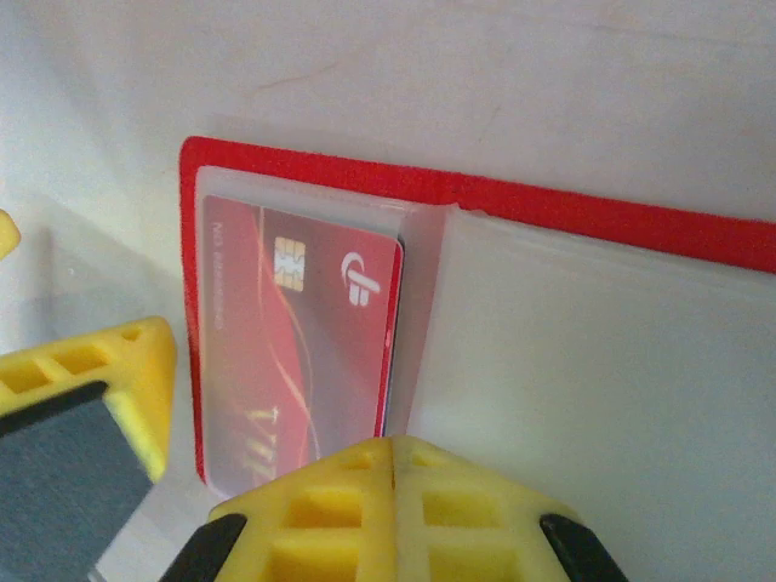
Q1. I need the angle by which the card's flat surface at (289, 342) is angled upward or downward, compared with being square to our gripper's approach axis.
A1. 12 degrees up

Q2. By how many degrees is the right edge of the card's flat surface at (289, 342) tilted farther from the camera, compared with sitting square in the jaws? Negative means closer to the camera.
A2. -33

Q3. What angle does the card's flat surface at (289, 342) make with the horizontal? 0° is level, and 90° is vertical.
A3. 1 degree

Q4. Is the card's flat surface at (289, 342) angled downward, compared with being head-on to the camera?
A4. yes

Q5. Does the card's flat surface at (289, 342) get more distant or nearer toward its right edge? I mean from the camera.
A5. nearer

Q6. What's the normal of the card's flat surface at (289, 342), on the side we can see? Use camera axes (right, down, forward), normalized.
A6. [-0.54, 0.21, -0.81]

